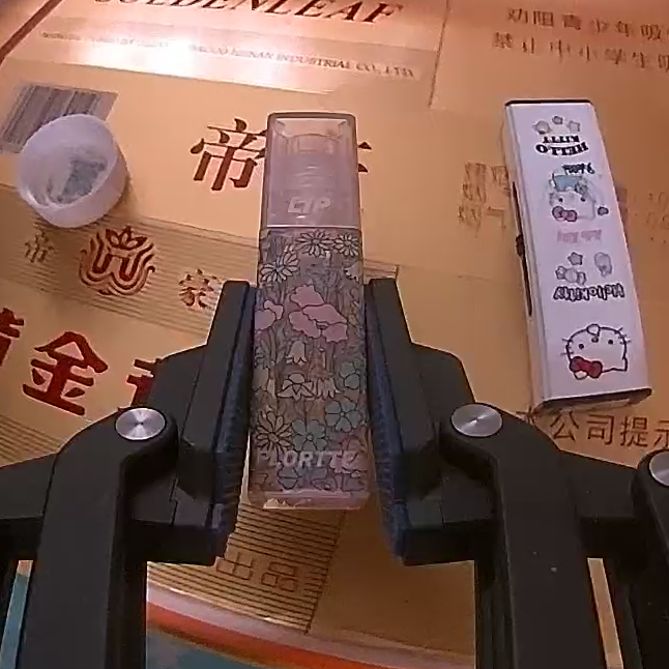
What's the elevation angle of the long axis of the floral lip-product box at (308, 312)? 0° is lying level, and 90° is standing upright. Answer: 2°
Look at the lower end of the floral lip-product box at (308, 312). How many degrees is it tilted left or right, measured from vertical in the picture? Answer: left by 1°
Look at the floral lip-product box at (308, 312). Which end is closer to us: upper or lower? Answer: the lower end
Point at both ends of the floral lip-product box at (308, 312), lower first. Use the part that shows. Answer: (304, 509) and (311, 113)
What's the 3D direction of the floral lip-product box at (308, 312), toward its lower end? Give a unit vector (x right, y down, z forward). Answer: [0.00, 0.92, -0.40]
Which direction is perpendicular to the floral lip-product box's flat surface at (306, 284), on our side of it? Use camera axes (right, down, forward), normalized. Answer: [-0.02, -0.41, -0.91]
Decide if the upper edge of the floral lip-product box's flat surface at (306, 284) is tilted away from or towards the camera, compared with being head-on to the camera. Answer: away from the camera
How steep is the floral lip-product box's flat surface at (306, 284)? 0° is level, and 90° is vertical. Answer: 4°
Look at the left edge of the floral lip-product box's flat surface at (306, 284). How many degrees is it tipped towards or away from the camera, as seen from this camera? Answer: away from the camera by 4°
